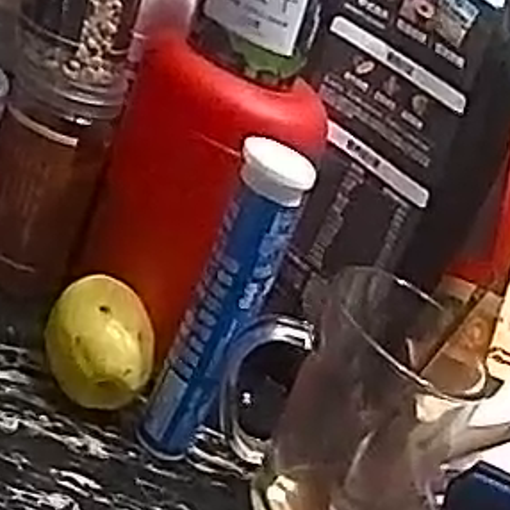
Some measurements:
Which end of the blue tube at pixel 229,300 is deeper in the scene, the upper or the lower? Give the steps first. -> Ends: lower 158,455; upper 288,141
Axis, upper to lower (right, down, forward): [-0.40, 0.85, 0.36]
Result: Lower
